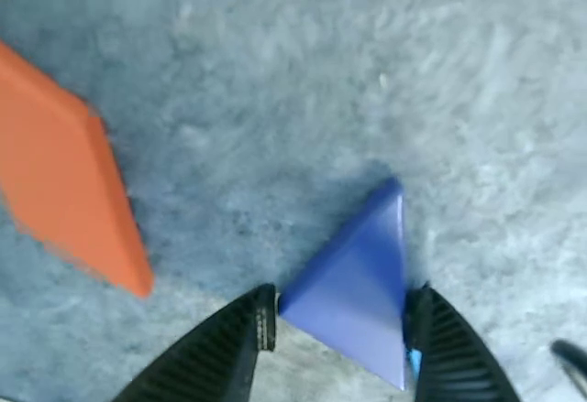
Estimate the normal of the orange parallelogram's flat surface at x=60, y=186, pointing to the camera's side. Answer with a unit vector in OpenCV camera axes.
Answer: x=-0.04, y=0.41, z=-0.91
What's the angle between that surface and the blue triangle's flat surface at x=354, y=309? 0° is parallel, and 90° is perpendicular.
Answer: 3°
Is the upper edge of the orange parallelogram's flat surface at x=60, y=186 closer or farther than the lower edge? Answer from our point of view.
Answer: closer
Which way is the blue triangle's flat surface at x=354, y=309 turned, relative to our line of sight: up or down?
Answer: down
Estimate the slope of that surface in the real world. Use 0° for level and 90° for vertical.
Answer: 3°
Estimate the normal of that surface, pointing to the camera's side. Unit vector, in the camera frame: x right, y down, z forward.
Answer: x=-0.09, y=0.39, z=-0.92
